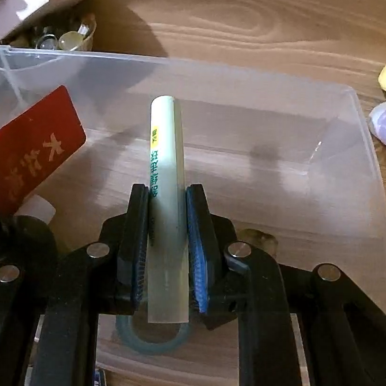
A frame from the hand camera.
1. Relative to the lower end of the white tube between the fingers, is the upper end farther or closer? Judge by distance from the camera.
Farther
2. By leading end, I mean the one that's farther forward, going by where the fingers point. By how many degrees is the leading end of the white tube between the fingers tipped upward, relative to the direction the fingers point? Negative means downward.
38
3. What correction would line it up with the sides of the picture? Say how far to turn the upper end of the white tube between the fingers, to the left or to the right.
Turn it 1 degree right
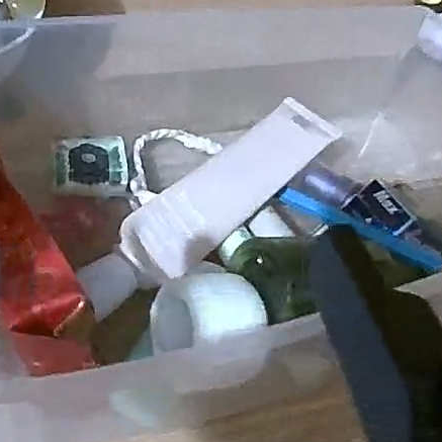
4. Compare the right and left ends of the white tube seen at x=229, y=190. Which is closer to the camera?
Left
